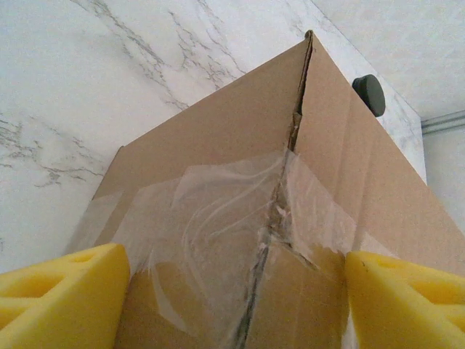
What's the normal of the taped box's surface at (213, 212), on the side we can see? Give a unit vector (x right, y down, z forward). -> [-0.67, -0.48, -0.56]
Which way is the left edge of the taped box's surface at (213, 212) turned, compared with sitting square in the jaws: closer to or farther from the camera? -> Farther.
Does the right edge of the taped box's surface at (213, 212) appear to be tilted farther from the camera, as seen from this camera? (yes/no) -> No.
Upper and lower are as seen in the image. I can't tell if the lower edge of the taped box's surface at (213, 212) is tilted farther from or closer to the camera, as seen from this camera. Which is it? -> Closer.
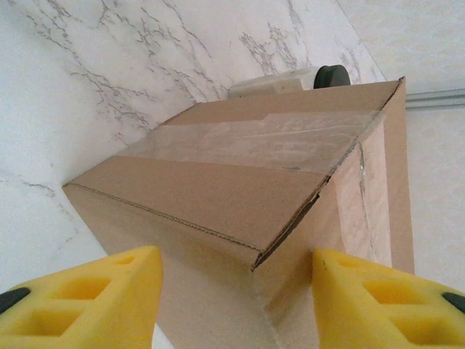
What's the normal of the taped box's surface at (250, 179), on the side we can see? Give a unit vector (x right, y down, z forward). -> [-0.33, -0.82, -0.47]
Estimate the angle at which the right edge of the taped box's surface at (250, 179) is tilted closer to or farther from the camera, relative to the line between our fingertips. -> 19 degrees closer.
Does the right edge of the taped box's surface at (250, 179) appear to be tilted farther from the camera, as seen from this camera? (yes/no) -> No.
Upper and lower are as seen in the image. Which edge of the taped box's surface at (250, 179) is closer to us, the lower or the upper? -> Lower.
